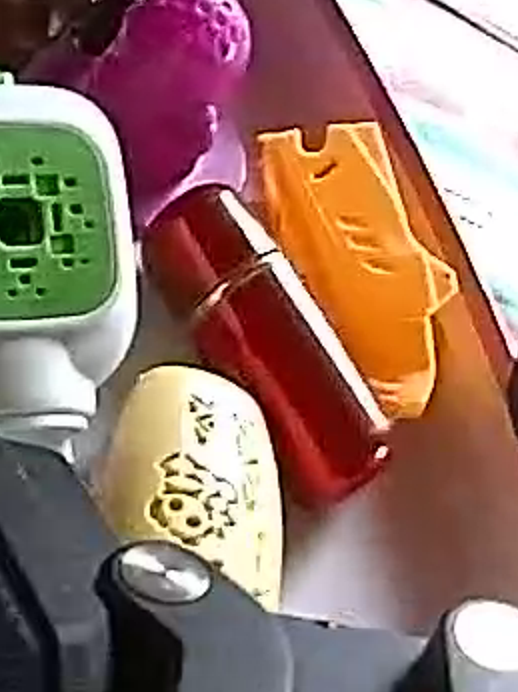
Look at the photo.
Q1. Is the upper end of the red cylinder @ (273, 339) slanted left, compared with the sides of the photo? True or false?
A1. True.

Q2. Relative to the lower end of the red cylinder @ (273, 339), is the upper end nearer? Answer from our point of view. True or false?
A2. False.

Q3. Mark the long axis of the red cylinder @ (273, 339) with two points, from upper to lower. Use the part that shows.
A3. (172, 200) and (368, 480)

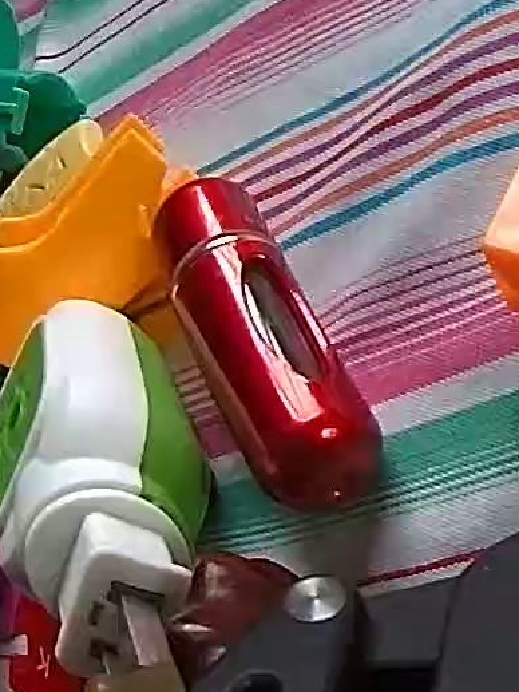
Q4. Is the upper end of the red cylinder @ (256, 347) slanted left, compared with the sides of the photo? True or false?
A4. True.

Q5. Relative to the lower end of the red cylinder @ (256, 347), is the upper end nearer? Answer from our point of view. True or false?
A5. False.

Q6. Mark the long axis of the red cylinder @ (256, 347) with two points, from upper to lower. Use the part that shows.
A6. (188, 182) and (340, 505)

